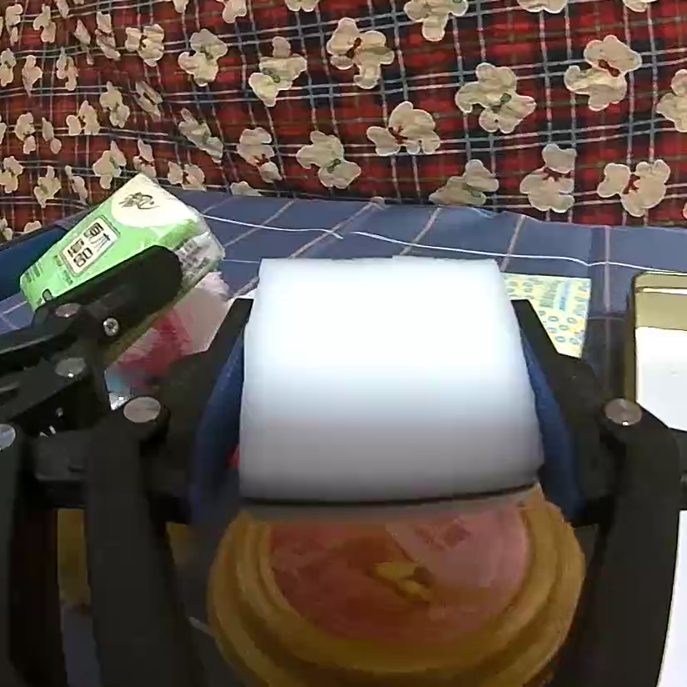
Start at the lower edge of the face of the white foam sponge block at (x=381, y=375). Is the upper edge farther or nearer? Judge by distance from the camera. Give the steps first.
Normal (right, down, forward): [-0.02, -0.57, -0.82]
Result: Farther.
